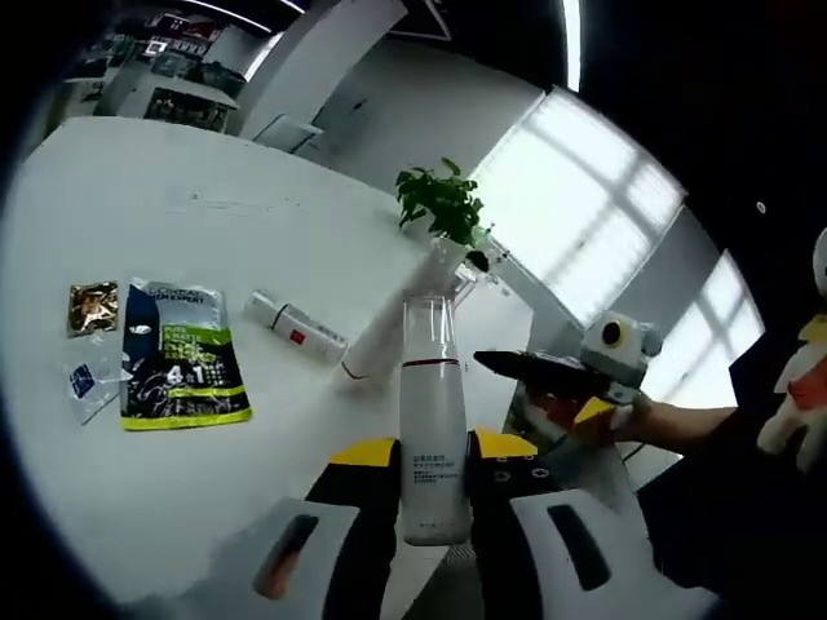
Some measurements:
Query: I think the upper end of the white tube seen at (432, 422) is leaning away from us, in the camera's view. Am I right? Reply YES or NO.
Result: YES
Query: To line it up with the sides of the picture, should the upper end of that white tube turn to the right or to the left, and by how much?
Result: turn it 3 degrees right
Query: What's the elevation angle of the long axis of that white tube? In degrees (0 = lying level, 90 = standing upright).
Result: 20 degrees
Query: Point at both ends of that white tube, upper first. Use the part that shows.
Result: (425, 297) and (437, 545)
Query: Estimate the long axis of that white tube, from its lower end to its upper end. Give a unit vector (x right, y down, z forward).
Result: (-0.02, -0.82, 0.57)
